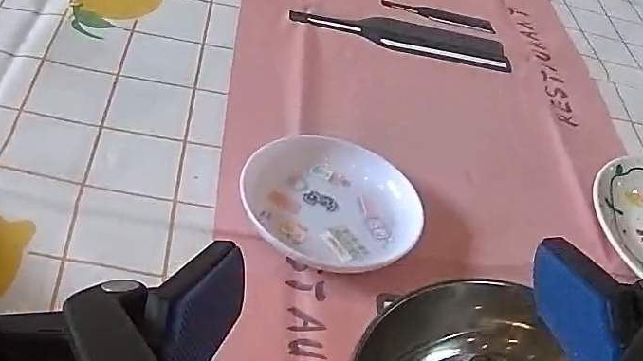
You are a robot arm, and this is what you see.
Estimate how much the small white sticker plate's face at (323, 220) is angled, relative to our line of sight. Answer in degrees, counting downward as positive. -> -44
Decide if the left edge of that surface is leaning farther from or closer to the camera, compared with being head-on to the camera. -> Closer to the camera
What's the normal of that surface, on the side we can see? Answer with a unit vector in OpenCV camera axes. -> [0.24, -0.72, -0.65]
